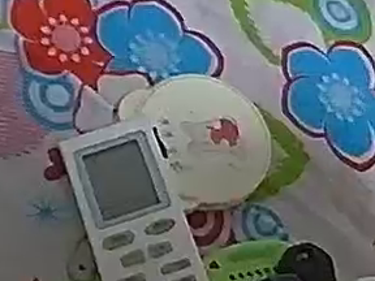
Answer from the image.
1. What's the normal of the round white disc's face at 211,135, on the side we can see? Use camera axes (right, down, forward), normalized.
x=0.31, y=-0.49, z=-0.82
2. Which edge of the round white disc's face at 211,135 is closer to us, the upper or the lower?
the lower edge
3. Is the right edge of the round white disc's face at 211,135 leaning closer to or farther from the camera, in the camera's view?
farther from the camera
